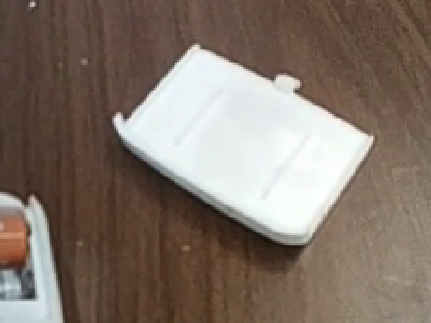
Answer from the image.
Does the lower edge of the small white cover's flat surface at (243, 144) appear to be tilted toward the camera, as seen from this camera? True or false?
True
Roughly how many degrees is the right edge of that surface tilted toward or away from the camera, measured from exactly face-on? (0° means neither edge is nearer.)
Away by 3 deg
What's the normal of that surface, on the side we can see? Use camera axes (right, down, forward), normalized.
(0.00, -0.58, -0.81)
